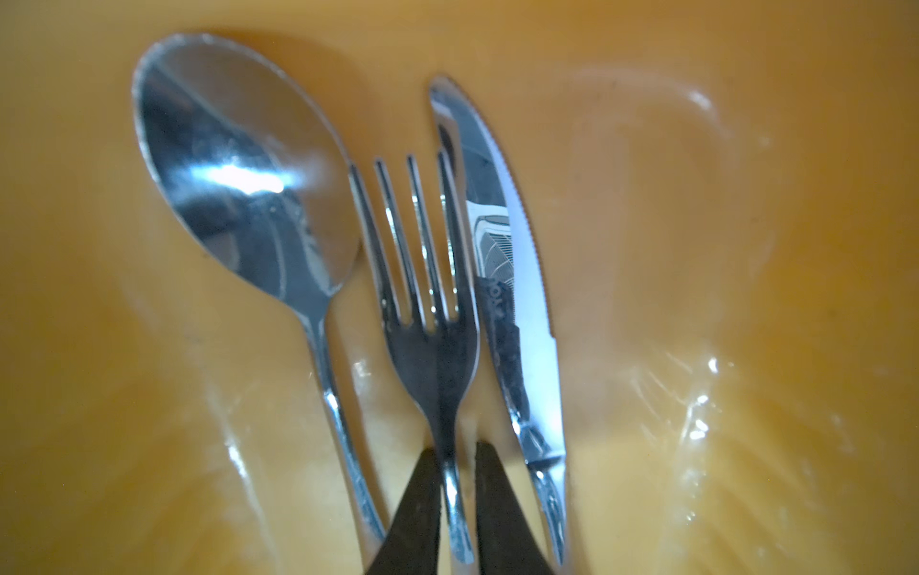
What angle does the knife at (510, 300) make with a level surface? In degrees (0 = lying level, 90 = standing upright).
1 degree
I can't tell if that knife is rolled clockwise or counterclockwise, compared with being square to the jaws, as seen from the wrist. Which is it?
CCW
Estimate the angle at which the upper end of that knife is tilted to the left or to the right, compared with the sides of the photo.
Left by 13 degrees
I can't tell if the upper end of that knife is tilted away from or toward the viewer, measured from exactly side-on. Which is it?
Toward
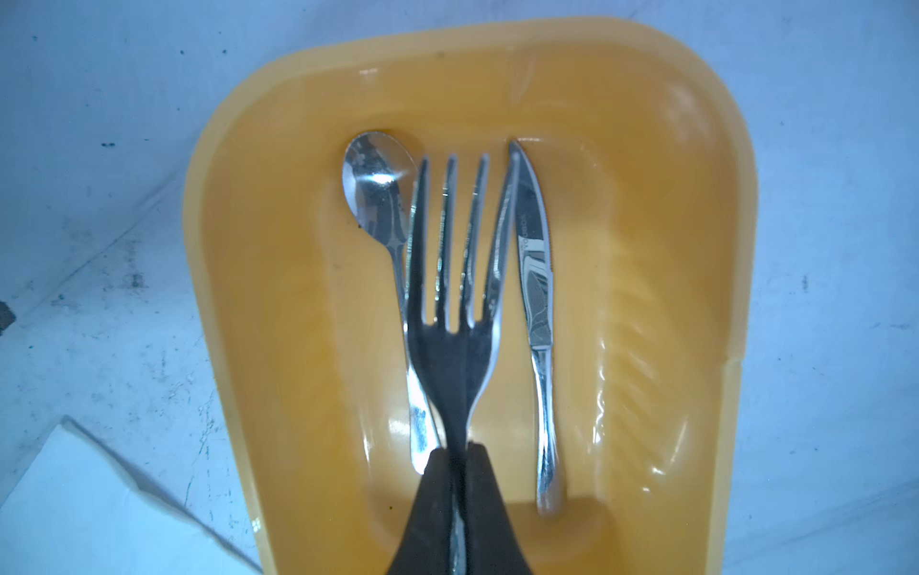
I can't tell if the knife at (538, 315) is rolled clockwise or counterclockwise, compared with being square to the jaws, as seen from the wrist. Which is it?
CCW
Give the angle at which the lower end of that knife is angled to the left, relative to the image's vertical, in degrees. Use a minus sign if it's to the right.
-5
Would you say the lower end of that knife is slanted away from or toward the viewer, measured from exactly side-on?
Away
